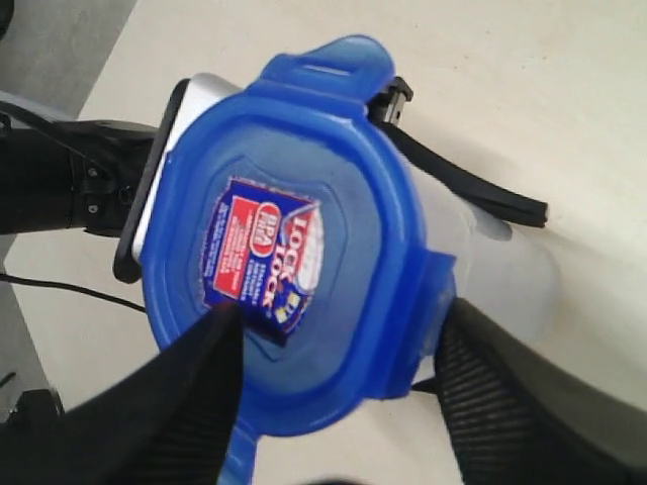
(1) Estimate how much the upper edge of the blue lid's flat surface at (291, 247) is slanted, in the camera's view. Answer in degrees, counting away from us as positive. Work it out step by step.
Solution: Normal (right, down, forward): [-0.63, -0.07, -0.78]
Result: 5
